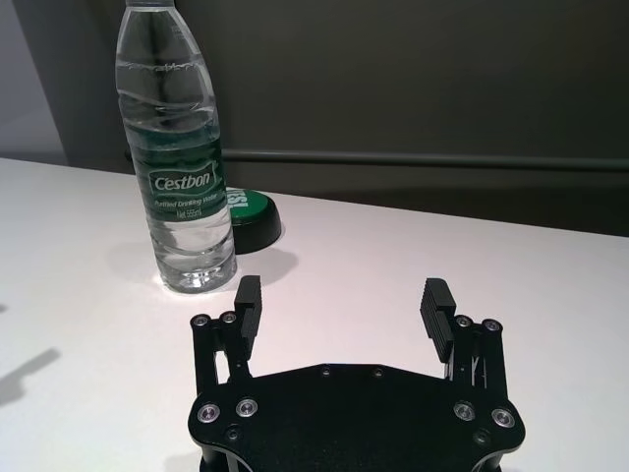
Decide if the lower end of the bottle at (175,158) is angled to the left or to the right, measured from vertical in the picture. To the right
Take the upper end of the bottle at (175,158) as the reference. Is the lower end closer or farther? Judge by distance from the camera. Farther
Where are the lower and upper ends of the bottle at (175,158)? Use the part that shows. (199,292) and (148,0)
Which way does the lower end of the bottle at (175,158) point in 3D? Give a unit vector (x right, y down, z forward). (0.00, 0.88, 0.47)
